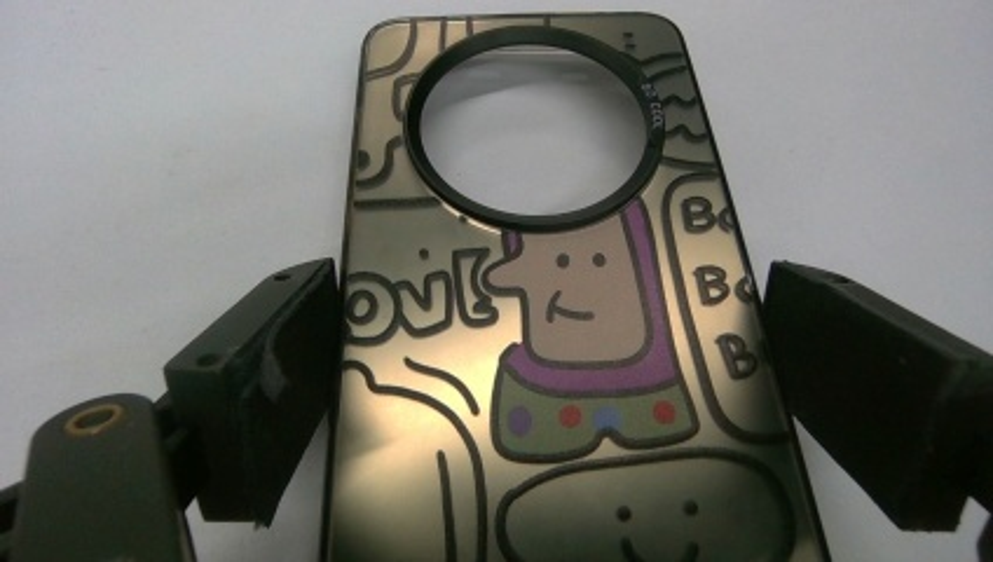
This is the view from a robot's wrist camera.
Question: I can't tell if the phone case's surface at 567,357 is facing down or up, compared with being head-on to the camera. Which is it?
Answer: up

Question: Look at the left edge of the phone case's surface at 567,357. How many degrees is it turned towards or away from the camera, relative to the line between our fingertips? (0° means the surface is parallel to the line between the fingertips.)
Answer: 0 deg

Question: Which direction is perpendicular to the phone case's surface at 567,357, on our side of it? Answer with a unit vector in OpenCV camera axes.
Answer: [0.00, -0.40, -0.91]

